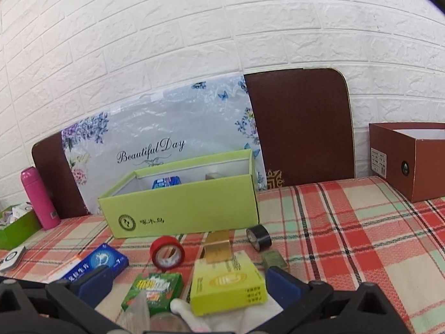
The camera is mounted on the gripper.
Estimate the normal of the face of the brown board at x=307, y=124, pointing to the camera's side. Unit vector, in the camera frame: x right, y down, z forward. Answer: x=-0.12, y=0.25, z=-0.96
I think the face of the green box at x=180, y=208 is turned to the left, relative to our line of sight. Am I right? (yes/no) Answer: yes
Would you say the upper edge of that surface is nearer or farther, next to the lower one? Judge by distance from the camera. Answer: nearer
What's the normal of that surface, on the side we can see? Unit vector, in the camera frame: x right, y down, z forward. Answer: x=-0.12, y=0.33, z=-0.94
